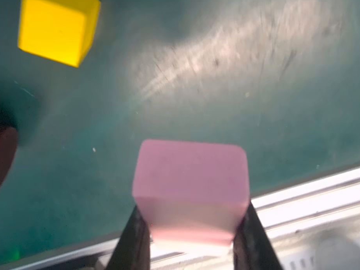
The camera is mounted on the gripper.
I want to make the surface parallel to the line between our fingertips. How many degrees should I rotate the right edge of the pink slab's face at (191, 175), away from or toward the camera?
turn it away from the camera by 1°
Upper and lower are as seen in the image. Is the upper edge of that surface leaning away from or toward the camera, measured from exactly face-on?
away from the camera
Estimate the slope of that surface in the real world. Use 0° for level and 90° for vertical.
65°
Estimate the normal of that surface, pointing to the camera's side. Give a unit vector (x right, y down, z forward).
(-0.02, -0.41, -0.91)
